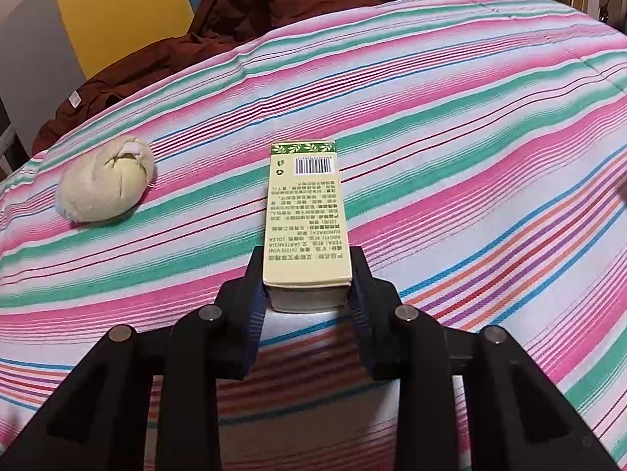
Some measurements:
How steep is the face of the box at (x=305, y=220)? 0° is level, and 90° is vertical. 10°.
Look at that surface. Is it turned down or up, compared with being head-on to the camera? Up.
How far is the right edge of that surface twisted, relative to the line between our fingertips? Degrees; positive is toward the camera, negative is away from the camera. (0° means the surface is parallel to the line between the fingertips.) 2
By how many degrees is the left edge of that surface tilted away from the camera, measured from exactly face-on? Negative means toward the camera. 3
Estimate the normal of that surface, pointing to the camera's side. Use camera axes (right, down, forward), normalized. (-0.02, -0.53, -0.85)
